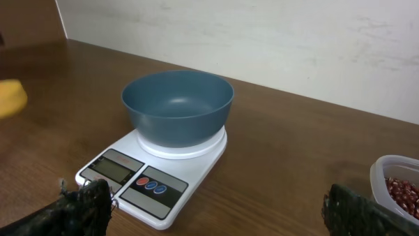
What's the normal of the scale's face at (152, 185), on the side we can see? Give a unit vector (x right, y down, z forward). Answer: (0.00, -0.80, -0.60)
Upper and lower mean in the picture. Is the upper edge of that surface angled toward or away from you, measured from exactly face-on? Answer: away from me
